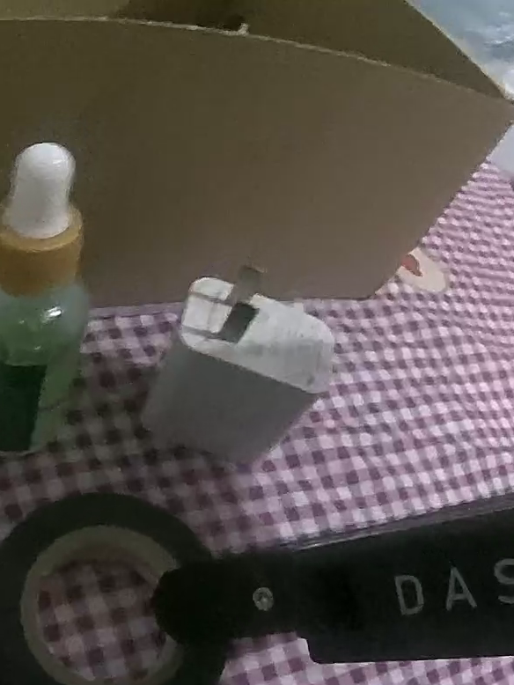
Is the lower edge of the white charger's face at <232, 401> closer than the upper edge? no
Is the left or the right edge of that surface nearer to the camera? right
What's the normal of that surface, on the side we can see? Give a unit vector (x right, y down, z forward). [-0.13, 0.73, -0.67]
